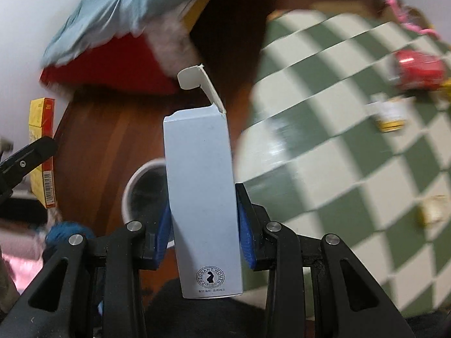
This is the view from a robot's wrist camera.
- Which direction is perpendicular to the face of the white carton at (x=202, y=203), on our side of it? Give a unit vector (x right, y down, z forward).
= x=0.04, y=-0.05, z=-1.00
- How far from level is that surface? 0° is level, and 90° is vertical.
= 25°
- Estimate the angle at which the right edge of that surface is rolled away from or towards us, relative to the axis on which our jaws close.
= 4° towards
